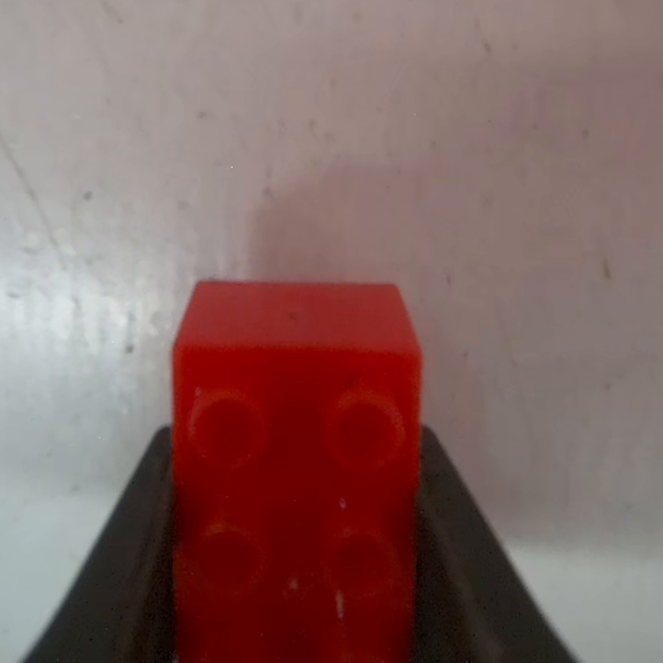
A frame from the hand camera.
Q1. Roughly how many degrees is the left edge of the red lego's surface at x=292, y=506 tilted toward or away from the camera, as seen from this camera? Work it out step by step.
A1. Normal (right, down, forward): [0.07, 0.36, -0.93]
Result: 1° toward

